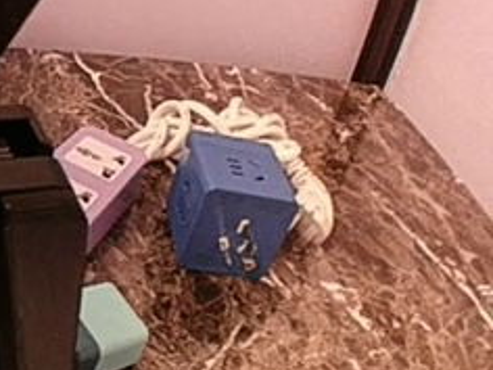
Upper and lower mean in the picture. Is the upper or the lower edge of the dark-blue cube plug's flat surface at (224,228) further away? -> lower
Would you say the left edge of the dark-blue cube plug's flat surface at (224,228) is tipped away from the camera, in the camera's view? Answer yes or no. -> no
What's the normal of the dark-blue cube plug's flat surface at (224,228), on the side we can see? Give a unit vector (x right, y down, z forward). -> [0.22, 0.58, -0.78]
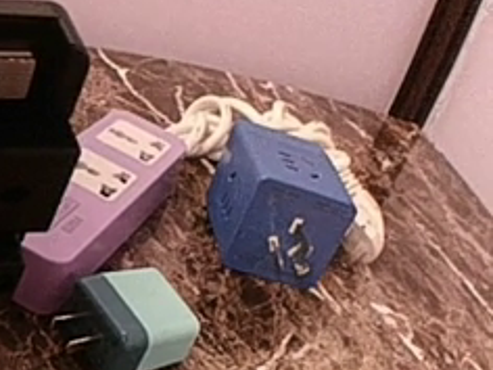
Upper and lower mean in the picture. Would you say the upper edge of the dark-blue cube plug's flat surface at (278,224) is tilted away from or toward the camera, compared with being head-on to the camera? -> toward
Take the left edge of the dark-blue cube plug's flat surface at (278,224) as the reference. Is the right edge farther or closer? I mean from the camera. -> farther
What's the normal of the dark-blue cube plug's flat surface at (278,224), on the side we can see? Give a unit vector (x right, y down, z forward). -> [0.20, 0.53, -0.82]
